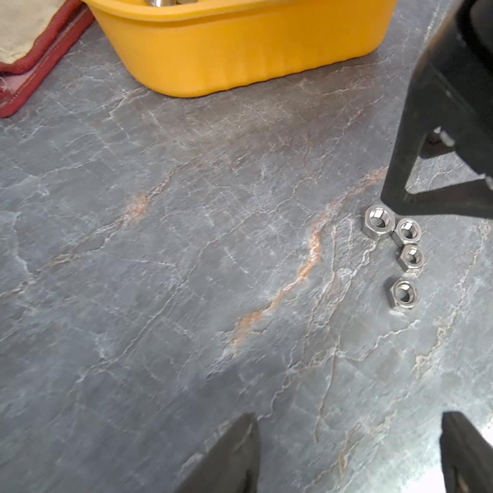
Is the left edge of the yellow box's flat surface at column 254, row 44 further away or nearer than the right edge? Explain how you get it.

Normal (right, down, forward): x=0.42, y=0.87, z=-0.27
Result: Nearer.

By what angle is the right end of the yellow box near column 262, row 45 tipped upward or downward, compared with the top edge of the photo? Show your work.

Ends: right column 395, row 28; left column 111, row 64
Result: Up by 7 degrees.

